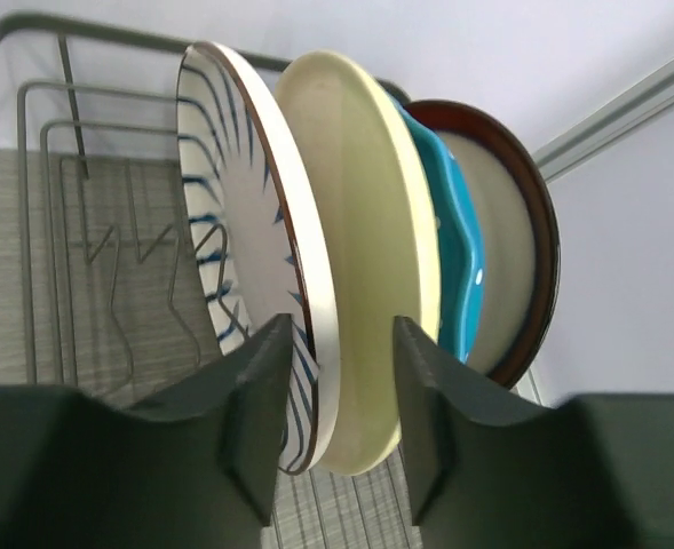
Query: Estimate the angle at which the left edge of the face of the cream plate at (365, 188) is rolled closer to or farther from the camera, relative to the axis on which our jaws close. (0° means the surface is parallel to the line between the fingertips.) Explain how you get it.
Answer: Normal (right, down, forward): x=-0.85, y=0.06, z=-0.53
Line between the fingertips: x=1.00, y=0.01, z=-0.03
Result: farther by 56 deg
